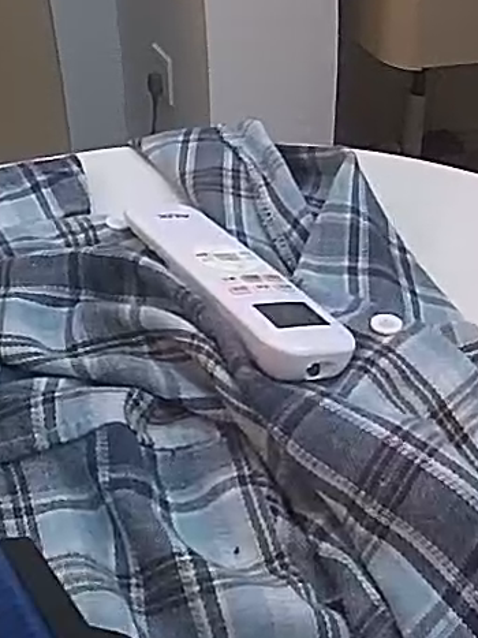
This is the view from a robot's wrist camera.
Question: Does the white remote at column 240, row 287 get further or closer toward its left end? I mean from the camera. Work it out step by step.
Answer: Ends: left column 139, row 199; right column 335, row 380
Axis, right to left (right, down, forward): [-0.49, -0.45, 0.75]
Result: further

